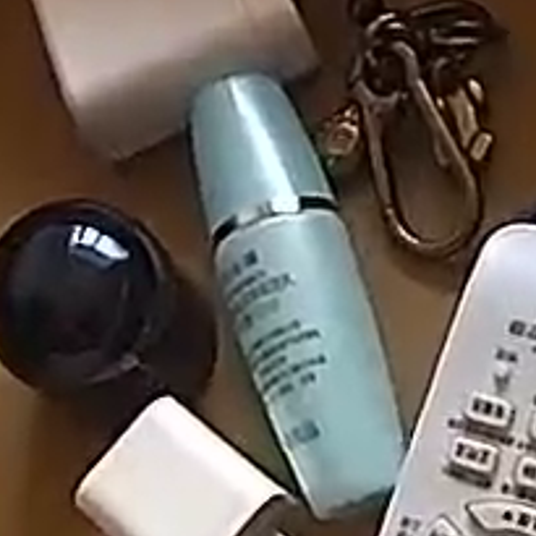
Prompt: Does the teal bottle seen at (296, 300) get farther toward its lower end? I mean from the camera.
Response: No.

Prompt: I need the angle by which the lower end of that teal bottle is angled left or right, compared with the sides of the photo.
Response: Right by 18°.

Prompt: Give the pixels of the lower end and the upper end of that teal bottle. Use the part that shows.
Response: (370, 517) and (228, 80)

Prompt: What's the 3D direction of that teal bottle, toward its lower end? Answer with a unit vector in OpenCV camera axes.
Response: (0.27, 0.89, -0.37)

